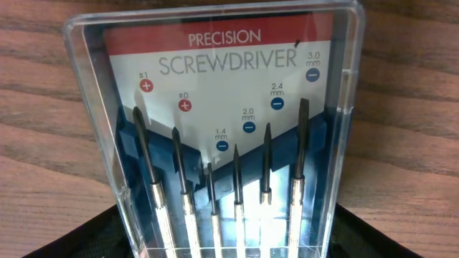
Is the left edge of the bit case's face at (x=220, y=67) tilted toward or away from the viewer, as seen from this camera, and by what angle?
4° away from the viewer
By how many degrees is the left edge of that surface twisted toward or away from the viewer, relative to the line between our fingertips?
1° away from the viewer
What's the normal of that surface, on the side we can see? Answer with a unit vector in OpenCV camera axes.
x=-0.03, y=0.33, z=-0.94
